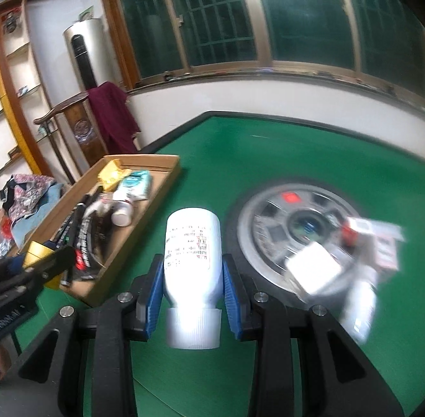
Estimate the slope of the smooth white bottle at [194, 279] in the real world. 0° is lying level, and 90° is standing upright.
20 degrees

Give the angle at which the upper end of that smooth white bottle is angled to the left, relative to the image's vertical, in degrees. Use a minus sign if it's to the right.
0

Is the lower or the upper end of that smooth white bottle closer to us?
The lower end

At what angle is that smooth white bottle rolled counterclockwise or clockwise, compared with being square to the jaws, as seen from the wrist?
0 degrees

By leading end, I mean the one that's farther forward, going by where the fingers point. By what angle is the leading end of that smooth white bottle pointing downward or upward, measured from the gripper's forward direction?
48 degrees upward

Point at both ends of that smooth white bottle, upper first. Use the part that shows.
[194, 207] and [193, 349]

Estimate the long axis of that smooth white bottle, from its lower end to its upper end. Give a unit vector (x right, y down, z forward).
[-0.04, -0.88, 0.47]

